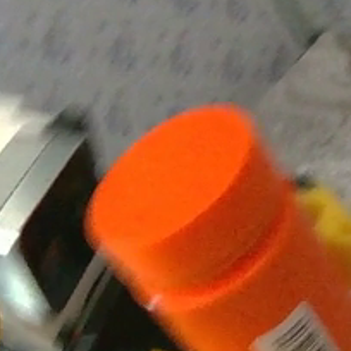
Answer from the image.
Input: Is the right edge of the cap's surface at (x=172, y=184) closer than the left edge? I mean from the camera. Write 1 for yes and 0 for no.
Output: 1
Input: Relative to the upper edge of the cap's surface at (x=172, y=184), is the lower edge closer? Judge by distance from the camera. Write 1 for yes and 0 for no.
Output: 1
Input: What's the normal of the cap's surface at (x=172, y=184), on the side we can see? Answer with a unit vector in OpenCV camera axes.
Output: [-0.47, -0.65, -0.60]
